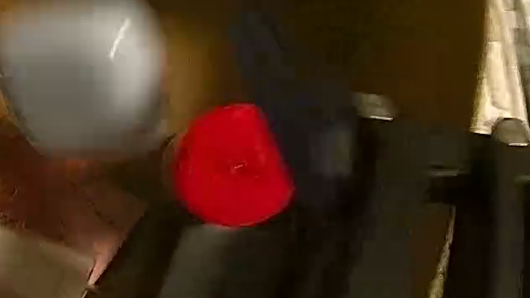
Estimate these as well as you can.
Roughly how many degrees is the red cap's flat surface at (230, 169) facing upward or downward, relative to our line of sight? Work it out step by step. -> Normal (right, down, forward): [0.19, -0.03, -0.98]
Result: 0 deg
